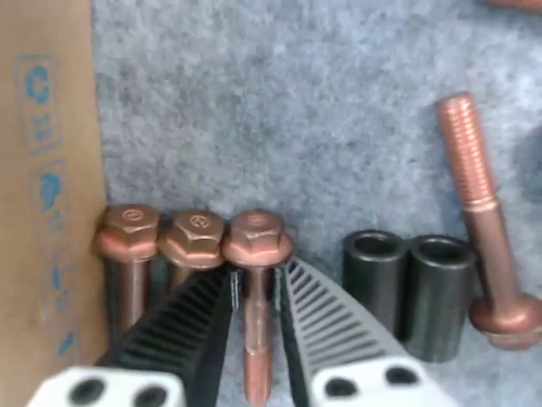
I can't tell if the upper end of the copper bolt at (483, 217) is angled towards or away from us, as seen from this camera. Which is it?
towards
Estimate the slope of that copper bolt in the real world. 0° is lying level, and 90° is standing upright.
5°
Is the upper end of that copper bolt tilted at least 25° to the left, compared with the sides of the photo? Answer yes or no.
no
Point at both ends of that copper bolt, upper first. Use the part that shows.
(453, 95) and (515, 349)
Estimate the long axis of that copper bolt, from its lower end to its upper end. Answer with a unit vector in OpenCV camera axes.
x=-0.36, y=-0.89, z=-0.26
